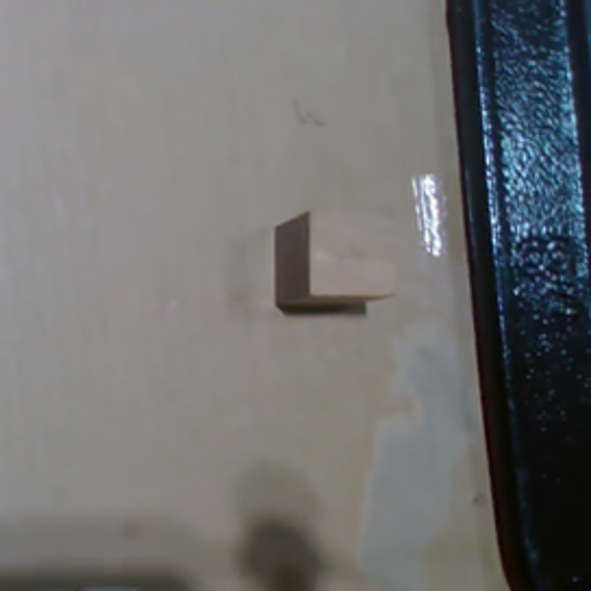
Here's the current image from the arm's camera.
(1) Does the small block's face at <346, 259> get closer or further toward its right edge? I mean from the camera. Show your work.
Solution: Normal (right, down, forward): [0.43, -0.10, -0.90]
Result: further
